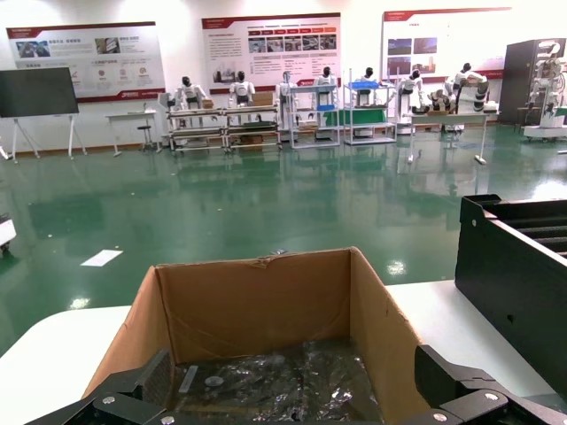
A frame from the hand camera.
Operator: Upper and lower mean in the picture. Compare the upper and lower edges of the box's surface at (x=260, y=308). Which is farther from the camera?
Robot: Lower.
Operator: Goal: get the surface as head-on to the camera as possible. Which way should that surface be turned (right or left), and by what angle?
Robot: Turn it 1° left.
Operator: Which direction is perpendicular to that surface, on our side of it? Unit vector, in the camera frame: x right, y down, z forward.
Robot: [0.08, 0.34, -0.94]
